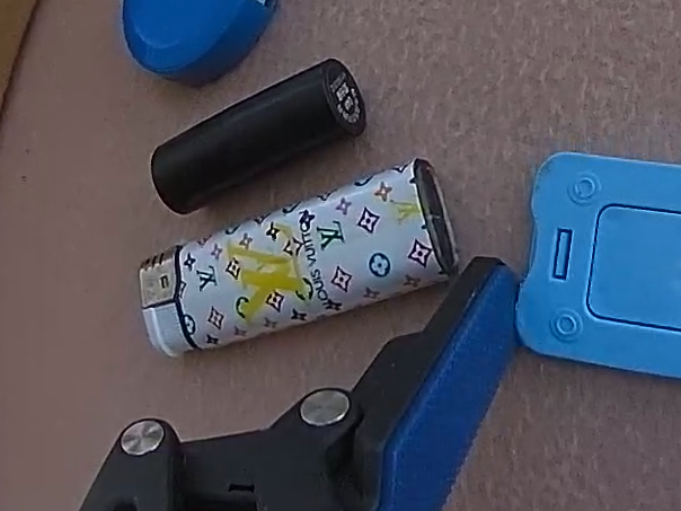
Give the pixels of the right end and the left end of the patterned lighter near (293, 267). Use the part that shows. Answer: (448, 214) and (142, 317)
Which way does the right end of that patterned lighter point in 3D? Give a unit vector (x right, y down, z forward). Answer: [0.81, -0.28, -0.51]
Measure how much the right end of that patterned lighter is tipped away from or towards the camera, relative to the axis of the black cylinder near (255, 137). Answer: 0°
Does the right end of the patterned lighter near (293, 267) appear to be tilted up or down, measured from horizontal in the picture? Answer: up
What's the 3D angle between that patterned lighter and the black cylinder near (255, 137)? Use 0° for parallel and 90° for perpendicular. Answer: 3°
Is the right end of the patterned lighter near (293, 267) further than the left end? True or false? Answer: false
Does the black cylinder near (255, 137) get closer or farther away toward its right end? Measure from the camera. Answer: closer
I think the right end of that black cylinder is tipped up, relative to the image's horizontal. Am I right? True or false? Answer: true
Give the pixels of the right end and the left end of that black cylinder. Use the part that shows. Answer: (356, 84) and (156, 192)
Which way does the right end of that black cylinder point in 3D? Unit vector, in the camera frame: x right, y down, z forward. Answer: [0.79, -0.34, -0.51]
